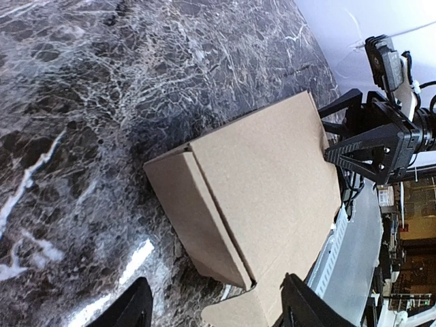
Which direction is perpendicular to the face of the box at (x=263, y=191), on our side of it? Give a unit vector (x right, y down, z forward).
[0.66, -0.18, -0.73]

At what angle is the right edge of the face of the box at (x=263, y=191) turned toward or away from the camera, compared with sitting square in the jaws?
41 deg away

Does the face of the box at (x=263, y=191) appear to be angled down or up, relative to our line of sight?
up

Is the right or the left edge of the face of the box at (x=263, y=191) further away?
right

